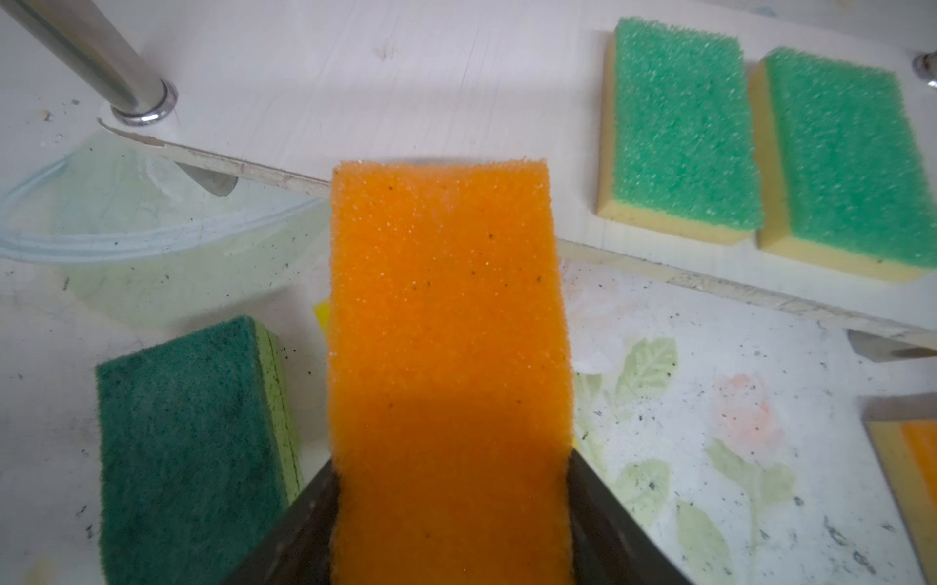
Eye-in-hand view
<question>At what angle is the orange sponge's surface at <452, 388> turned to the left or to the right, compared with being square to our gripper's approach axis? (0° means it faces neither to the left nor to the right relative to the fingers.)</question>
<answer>To the right by 4°.</answer>
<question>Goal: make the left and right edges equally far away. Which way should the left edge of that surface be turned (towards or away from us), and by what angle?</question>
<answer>Turn it away from us by 3°.</answer>
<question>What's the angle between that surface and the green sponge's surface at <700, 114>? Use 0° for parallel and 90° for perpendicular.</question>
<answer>5°.</answer>
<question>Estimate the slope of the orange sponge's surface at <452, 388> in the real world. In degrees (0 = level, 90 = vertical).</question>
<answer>6°.</answer>
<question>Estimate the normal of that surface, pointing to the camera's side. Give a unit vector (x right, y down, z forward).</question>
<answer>(0.10, -0.23, -0.97)</answer>
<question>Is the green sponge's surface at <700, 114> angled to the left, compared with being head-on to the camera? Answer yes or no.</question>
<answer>No.</answer>
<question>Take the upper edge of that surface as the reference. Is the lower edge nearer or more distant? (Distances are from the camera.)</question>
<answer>Nearer.</answer>
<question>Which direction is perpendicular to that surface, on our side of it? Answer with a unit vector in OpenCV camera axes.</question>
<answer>(0.09, -0.31, -0.95)</answer>
